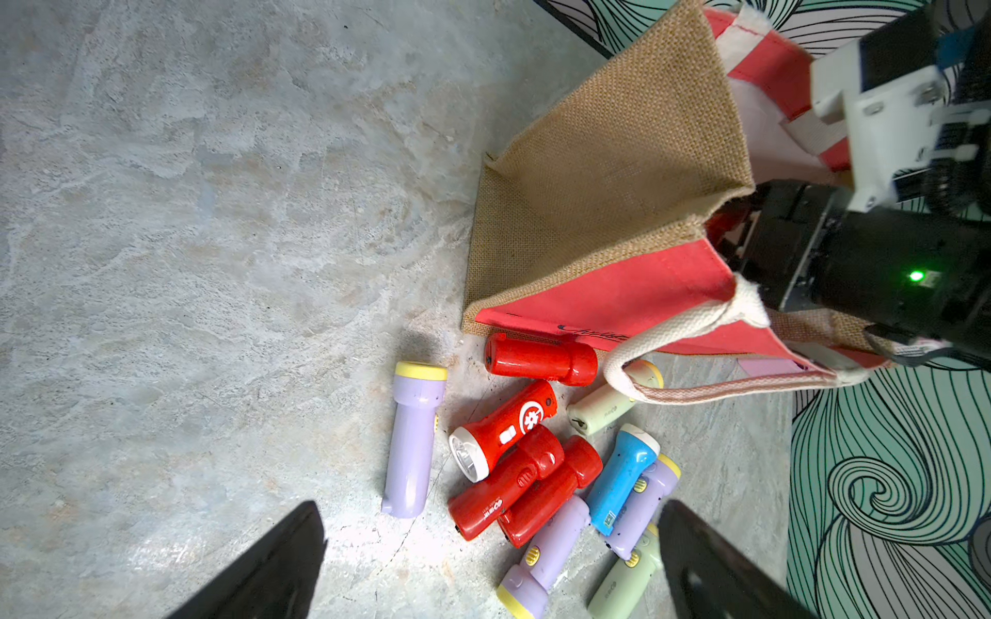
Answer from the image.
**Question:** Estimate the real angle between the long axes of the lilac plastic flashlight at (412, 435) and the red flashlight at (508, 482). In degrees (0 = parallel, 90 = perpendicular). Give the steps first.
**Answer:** Ends: lower (404, 518); upper (420, 363)
Axis, upper to lower (right, down, forward): [-0.11, 0.99, 0.00]
Other ends: right (556, 438); left (456, 529)
Other axis, left to right: [0.78, -0.49, 0.38]
Result: 55°

